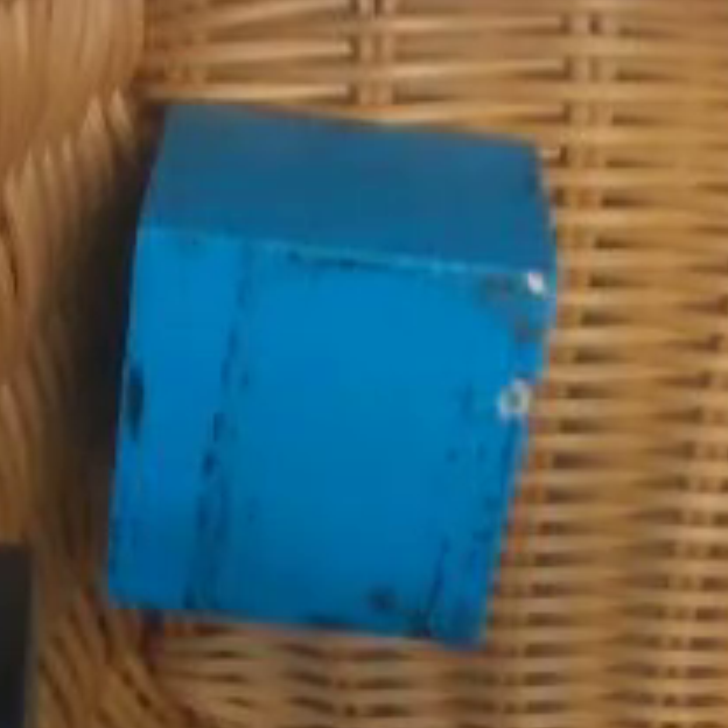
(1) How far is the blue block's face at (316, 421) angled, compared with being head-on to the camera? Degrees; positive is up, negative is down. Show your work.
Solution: Normal (right, down, forward): (0.02, 0.40, -0.92)
Result: -25
